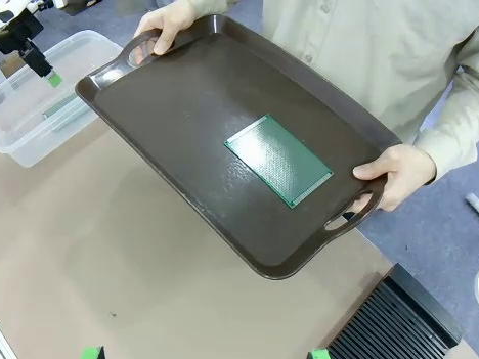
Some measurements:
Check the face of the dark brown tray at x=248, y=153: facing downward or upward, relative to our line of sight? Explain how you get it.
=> Normal (right, down, forward): x=0.08, y=-0.52, z=-0.85
Result: Upward
